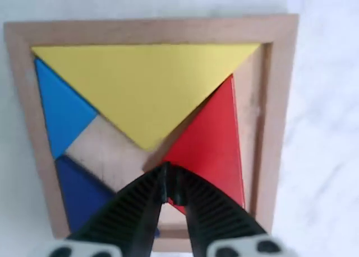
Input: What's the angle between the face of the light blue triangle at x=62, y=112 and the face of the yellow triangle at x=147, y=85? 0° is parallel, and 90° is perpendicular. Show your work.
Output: Normal (right, down, forward): x=-0.08, y=0.33, z=-0.94
Other normal: x=-0.09, y=0.34, z=-0.94
Result: 0 degrees.
